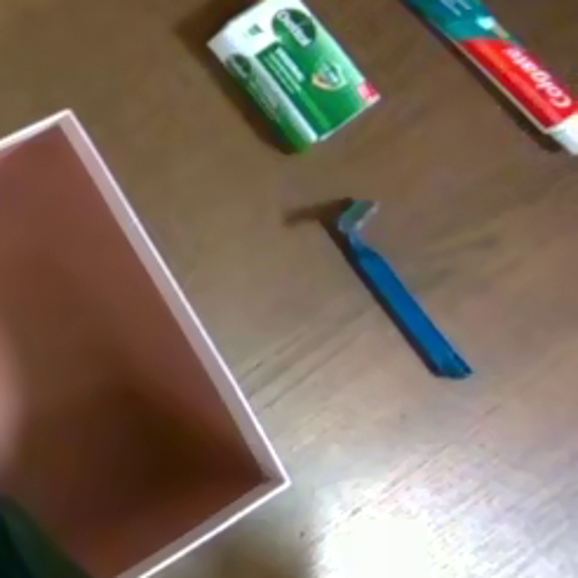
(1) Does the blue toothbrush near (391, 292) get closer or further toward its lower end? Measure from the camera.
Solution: Further
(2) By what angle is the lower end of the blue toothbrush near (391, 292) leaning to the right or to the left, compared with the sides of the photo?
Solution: Right by 38 degrees
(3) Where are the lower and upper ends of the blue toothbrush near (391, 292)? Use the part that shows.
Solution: (459, 379) and (330, 213)
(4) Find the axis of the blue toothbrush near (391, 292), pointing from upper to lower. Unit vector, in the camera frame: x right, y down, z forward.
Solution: [0.53, 0.82, 0.19]
